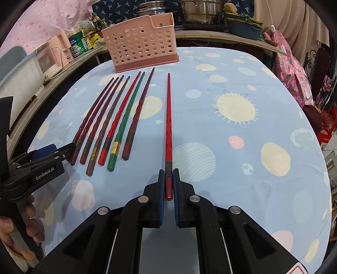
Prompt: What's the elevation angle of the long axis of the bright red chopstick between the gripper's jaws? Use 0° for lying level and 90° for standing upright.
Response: 1°.

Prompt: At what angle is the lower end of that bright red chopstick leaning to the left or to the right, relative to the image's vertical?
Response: 0°.

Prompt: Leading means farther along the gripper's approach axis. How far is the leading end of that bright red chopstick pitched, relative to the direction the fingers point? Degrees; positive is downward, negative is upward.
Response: -39

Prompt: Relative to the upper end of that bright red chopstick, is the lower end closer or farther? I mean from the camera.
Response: Closer.

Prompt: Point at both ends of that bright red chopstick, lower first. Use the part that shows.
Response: (168,201) and (168,73)

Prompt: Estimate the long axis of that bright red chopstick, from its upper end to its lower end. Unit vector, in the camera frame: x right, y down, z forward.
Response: [0.00, 0.79, -0.62]

